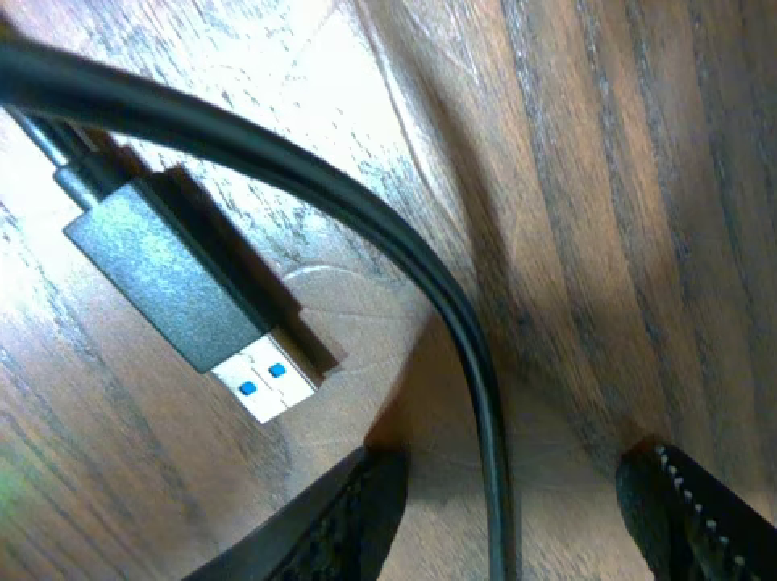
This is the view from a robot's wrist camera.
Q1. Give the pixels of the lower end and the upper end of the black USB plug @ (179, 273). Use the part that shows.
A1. (298, 405) and (27, 105)

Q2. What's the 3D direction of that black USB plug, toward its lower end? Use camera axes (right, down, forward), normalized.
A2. [0.59, 0.79, 0.16]

